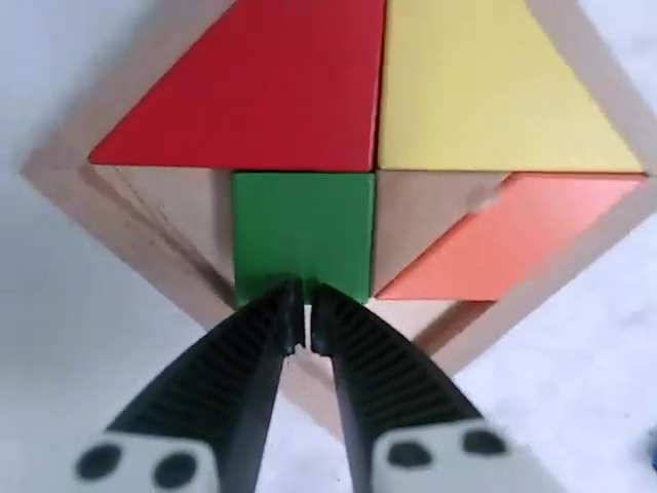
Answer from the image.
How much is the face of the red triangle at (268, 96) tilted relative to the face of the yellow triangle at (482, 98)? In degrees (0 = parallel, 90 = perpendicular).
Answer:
2°
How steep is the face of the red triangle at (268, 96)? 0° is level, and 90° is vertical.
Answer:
3°
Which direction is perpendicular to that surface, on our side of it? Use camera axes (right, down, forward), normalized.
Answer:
[0.05, 0.22, -0.97]
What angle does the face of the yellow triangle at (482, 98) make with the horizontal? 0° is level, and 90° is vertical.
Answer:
4°
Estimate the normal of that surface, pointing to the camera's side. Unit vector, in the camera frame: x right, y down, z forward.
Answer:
[0.04, 0.25, -0.97]
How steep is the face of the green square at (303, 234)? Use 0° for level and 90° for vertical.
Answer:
5°
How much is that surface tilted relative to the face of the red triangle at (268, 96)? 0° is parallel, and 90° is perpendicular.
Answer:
3°
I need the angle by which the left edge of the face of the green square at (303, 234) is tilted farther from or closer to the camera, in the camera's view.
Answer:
0°
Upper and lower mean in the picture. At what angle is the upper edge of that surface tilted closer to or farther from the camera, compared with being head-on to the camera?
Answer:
closer by 15°
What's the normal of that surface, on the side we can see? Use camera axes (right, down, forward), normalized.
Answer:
[0.05, 0.28, -0.96]
